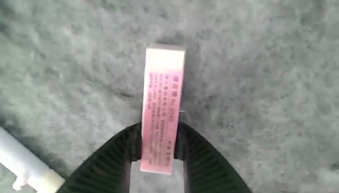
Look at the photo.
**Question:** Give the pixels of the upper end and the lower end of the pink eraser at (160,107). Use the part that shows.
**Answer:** (165,44) and (155,173)

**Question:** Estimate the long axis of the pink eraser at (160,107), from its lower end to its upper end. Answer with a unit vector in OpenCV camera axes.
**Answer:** [0.08, -0.90, -0.42]

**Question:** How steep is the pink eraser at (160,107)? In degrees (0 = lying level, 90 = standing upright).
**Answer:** 3°

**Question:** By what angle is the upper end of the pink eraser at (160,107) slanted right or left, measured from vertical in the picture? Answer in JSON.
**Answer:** {"direction": "right", "degrees": 4}

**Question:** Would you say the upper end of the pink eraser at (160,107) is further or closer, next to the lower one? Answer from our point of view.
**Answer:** Closer

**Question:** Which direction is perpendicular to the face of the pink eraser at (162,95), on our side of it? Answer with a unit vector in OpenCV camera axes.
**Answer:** [-0.08, 0.42, -0.91]

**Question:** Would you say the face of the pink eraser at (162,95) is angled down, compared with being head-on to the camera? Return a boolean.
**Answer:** True

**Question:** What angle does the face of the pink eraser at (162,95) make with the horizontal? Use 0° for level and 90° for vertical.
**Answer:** 4°

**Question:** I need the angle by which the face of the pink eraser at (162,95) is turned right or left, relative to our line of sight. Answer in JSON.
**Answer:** {"direction": "left", "degrees": 7}

